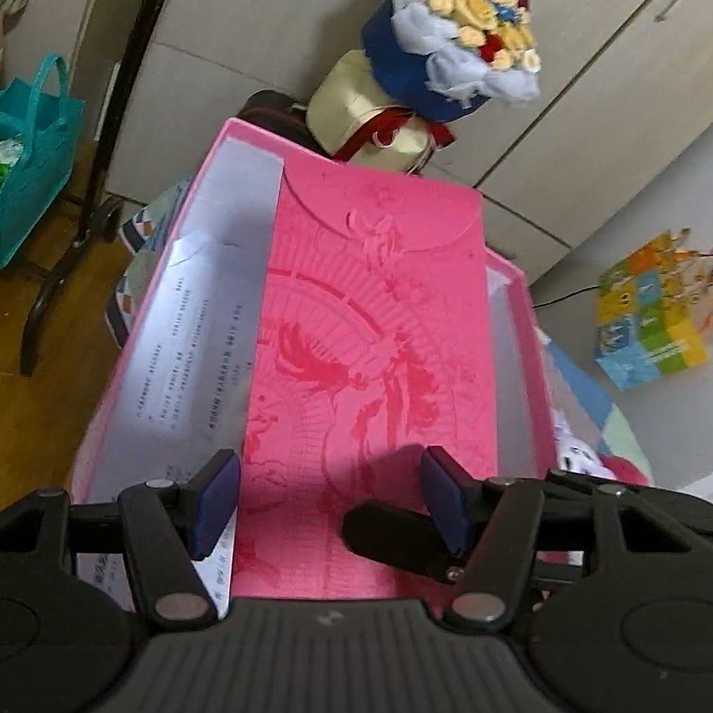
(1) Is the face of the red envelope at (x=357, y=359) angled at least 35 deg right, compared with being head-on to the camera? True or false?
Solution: false
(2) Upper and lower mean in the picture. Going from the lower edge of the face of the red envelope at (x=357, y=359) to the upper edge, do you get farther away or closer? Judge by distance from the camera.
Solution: farther away
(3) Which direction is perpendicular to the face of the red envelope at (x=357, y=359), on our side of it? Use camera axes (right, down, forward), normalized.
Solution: [0.23, -0.33, -0.92]
